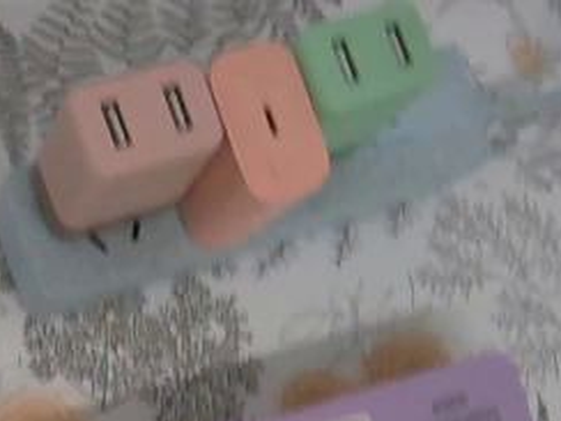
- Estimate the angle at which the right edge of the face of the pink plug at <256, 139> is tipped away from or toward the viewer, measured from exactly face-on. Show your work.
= Normal (right, down, forward): x=0.46, y=-0.32, z=-0.83
Result: 28° away from the viewer
